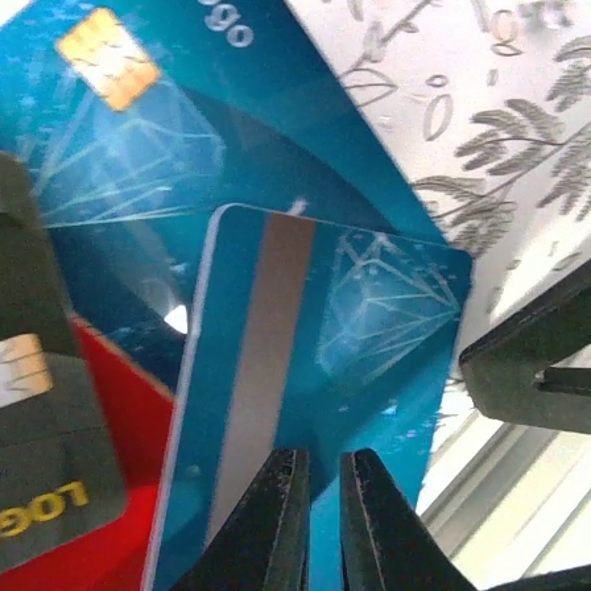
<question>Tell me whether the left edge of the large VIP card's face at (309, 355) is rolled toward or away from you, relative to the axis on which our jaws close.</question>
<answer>Toward me</answer>
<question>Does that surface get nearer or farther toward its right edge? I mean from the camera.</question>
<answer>Farther</answer>
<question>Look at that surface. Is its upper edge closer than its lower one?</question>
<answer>Yep</answer>
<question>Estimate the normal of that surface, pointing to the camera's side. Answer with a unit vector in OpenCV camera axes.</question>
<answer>(0.46, 0.21, -0.86)</answer>
